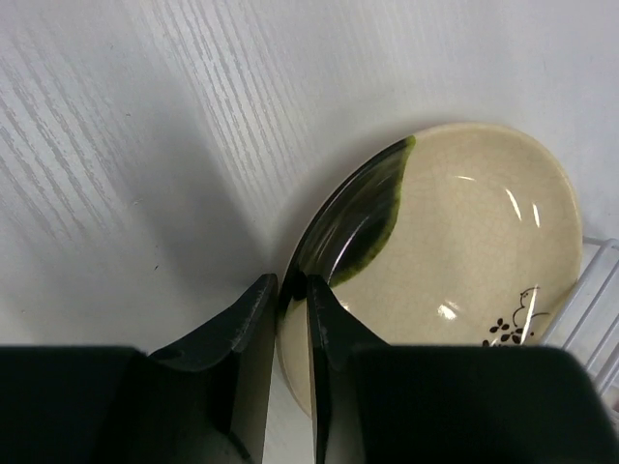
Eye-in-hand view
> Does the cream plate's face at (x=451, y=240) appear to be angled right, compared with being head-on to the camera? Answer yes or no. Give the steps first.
Normal (right, down, forward): [0.30, 0.27, -0.91]
Result: Yes.
